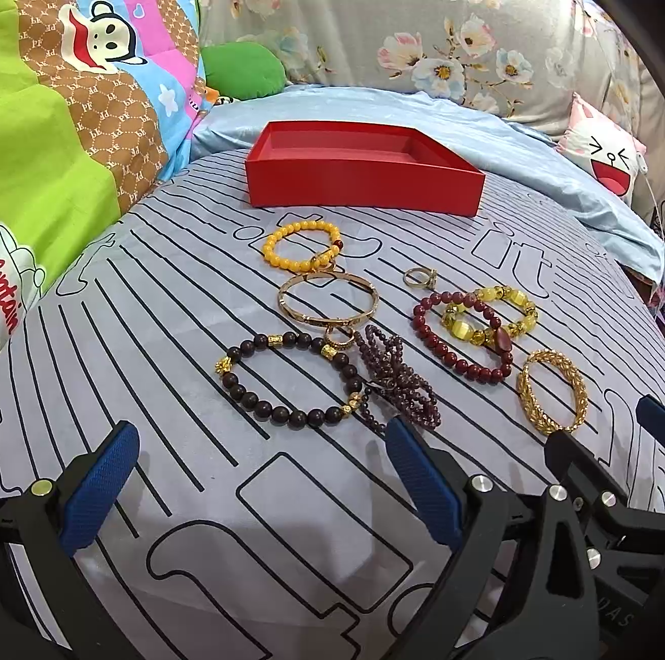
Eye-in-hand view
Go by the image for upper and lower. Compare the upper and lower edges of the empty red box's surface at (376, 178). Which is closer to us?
the upper edge
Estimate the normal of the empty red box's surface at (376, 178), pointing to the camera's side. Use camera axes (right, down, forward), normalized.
(0.05, 0.75, -0.66)
